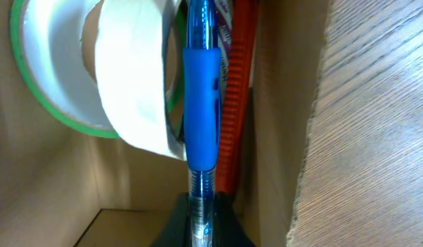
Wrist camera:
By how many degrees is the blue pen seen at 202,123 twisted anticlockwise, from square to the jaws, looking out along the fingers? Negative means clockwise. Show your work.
Ends: upper 203,0; lower 201,246
Axis, lower to upper (right, down, forward): [0.02, -0.97, -0.24]
Fingers: [-0.02, -0.44, 0.90]
Result: 0

